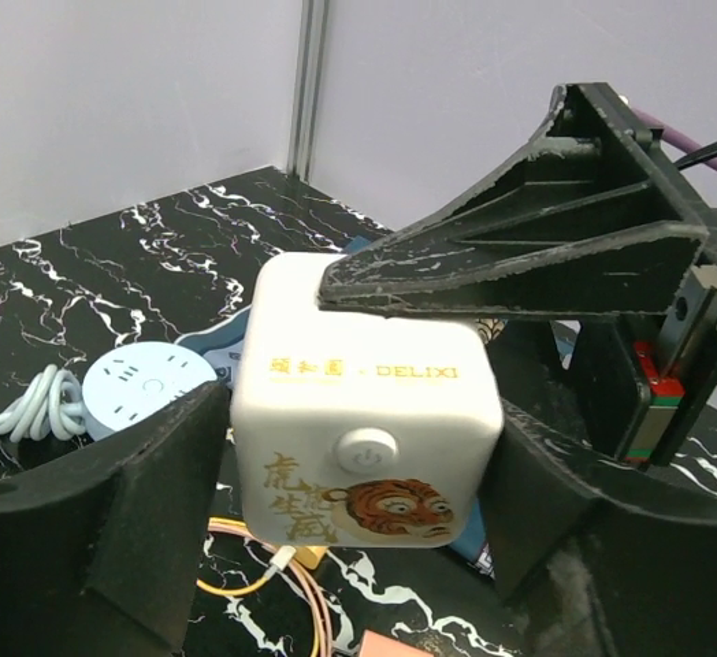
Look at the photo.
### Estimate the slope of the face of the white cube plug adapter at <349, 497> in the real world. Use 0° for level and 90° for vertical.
88 deg.

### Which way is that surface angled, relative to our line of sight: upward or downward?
Down.

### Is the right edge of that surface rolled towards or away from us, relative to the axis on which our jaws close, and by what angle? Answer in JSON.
{"direction": "away", "degrees": 1}

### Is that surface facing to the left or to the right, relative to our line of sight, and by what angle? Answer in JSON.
{"direction": "none", "degrees": 0}

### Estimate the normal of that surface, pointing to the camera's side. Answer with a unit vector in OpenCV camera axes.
x=0.02, y=0.61, z=-0.79

